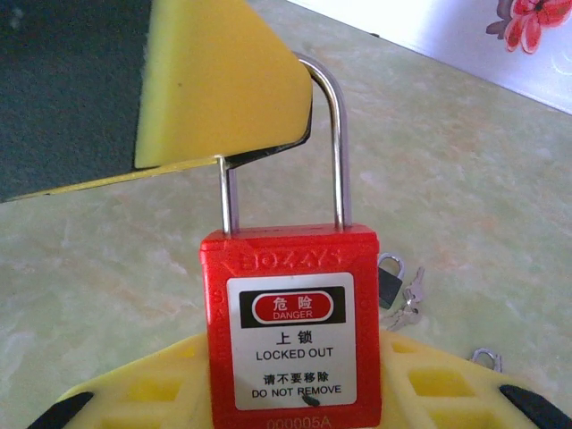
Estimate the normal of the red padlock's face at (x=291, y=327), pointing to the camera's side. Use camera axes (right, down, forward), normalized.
(0.06, 0.02, -1.00)
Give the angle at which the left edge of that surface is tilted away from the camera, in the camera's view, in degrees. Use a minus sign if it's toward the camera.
-4
